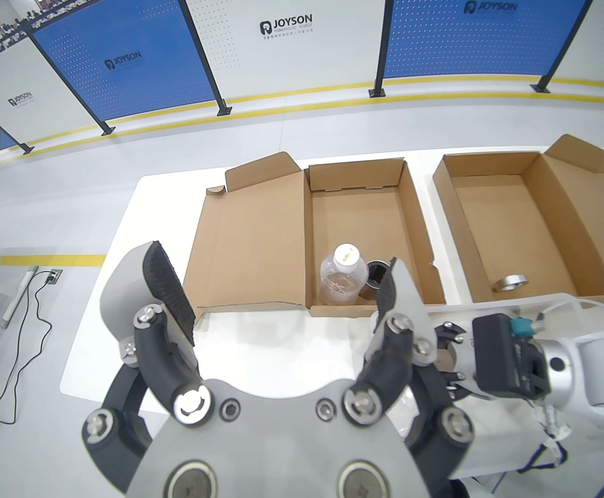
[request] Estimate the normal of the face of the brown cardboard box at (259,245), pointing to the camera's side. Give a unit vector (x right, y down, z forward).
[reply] [-0.32, -0.43, -0.84]
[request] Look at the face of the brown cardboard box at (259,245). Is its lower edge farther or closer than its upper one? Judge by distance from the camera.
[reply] Closer.
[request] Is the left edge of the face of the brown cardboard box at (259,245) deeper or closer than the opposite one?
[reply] Deeper.
